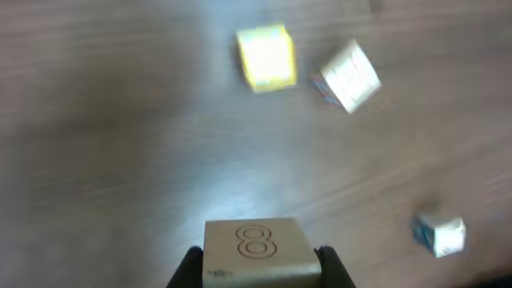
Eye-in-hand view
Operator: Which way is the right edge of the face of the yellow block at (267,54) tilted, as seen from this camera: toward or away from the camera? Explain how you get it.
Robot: Normal (right, down, forward): (0.20, 0.32, -0.93)
Result: away from the camera
